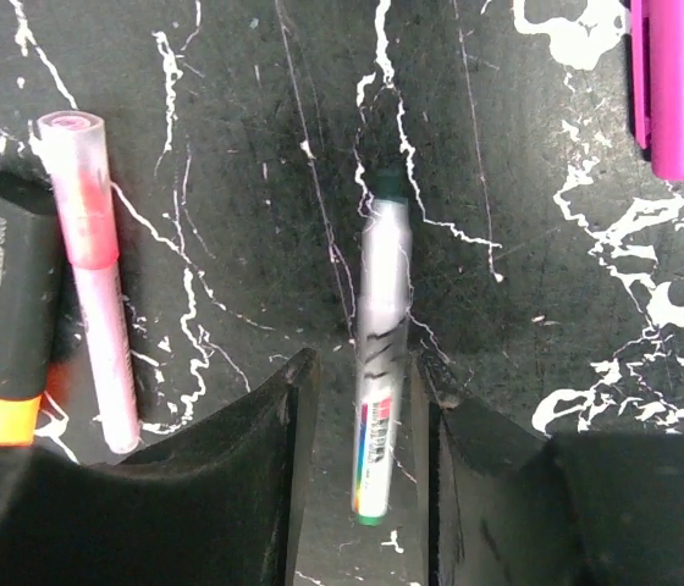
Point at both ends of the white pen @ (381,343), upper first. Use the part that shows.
(394,171) and (368,524)
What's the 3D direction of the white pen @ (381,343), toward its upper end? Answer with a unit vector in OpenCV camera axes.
x=0.02, y=-0.87, z=-0.49
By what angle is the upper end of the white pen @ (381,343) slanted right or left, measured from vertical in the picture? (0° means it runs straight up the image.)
Right by 4 degrees
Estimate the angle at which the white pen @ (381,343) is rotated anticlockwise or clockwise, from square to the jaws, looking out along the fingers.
Clockwise by 4 degrees
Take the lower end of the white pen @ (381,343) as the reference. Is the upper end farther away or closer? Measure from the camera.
Closer
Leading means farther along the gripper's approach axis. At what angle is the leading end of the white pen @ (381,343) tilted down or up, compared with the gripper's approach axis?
Up by 70 degrees
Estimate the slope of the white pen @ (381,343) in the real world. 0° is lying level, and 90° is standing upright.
5 degrees
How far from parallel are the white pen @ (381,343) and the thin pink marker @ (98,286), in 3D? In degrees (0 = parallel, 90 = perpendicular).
10 degrees
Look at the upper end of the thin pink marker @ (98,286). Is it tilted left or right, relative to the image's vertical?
Left
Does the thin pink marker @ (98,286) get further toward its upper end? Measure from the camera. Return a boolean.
False
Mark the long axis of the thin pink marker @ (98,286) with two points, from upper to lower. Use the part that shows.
(71,111) and (126,452)
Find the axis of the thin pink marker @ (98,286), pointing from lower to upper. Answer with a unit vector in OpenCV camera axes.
x=0.14, y=-0.79, z=-0.59
